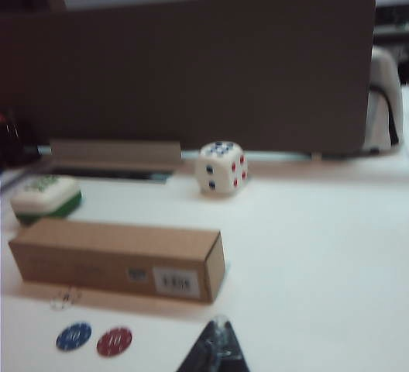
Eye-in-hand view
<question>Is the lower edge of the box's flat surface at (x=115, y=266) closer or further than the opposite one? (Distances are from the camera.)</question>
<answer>Further.</answer>
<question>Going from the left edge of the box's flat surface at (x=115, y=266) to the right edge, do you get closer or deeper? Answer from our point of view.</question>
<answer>Closer.</answer>
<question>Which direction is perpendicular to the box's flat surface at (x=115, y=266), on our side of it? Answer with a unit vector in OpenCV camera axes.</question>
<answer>[-0.35, 0.41, -0.84]</answer>
